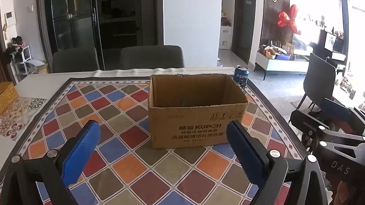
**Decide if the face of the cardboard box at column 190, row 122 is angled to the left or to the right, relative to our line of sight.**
To the right.

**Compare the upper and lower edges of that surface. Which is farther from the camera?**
The lower edge.

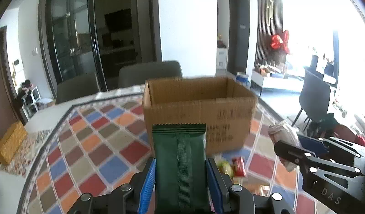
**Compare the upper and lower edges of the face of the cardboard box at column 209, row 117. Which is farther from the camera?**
The lower edge.

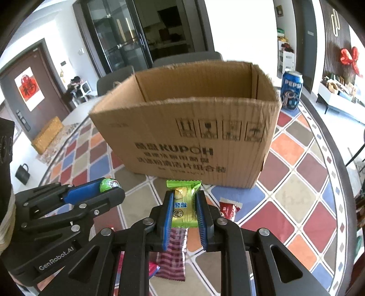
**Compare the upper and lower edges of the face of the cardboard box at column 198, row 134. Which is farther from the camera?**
The lower edge.

